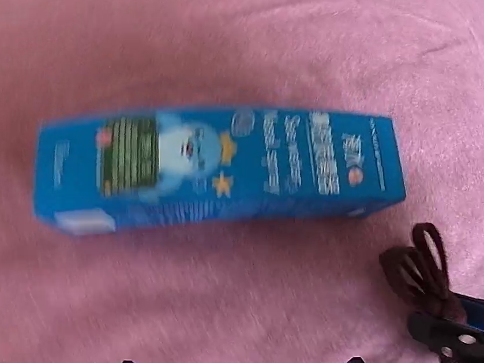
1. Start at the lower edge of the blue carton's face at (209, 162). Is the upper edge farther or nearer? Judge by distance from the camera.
Farther.
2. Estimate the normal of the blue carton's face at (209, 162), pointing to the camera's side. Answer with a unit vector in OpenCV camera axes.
(0.14, -0.28, -0.95)
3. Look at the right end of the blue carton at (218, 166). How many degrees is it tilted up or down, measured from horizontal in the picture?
Up by 2 deg.
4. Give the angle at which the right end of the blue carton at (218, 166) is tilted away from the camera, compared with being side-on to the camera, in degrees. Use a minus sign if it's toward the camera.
7
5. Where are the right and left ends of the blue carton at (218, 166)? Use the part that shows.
(406, 169) and (32, 183)
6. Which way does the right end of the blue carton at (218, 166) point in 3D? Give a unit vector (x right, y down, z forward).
(0.99, -0.03, 0.15)
